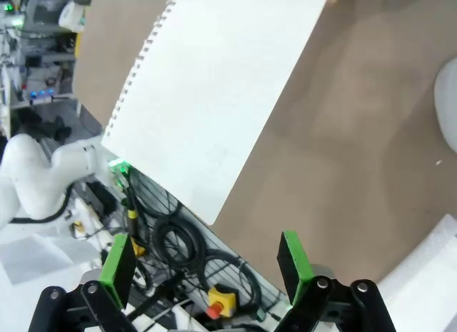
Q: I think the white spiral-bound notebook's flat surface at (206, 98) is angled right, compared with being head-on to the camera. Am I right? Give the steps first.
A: Normal (right, down, forward): x=-0.33, y=-0.02, z=-0.94
Result: no
